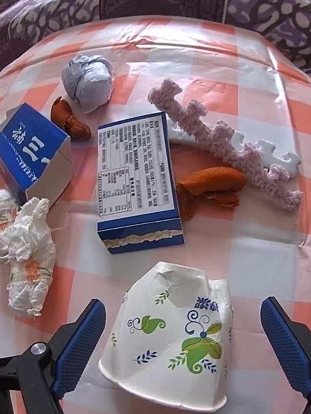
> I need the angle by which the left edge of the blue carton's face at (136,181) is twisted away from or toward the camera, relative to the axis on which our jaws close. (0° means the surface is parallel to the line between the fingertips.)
4° away from the camera
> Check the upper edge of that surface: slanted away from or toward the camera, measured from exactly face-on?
away from the camera
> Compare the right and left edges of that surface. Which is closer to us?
the right edge
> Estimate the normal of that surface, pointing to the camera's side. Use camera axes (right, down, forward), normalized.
x=-0.17, y=-0.28, z=-0.94
